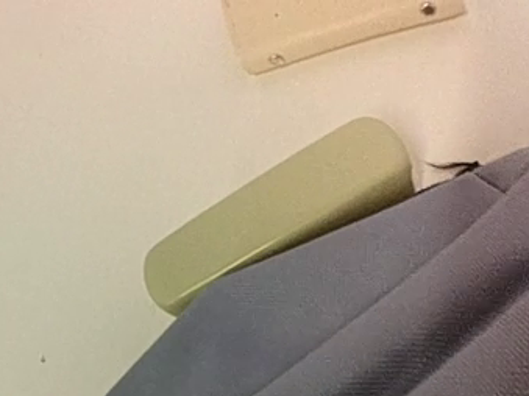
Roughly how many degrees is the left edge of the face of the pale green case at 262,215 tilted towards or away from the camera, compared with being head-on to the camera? Away from the camera by 21°
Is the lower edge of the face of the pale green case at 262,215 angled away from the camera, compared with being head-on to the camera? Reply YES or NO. NO
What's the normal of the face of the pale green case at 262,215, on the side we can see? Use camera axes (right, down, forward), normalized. x=-0.34, y=-0.35, z=-0.88
